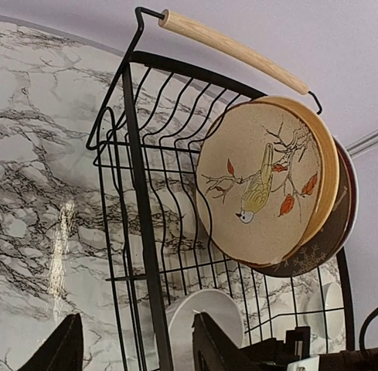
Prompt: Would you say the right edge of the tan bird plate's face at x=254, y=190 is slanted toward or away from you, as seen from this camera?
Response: toward

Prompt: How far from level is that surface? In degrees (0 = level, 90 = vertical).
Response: 83 degrees

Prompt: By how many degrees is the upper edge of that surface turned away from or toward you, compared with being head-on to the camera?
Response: 5 degrees away

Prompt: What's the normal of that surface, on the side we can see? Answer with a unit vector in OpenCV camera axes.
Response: x=-0.71, y=-0.09, z=-0.69

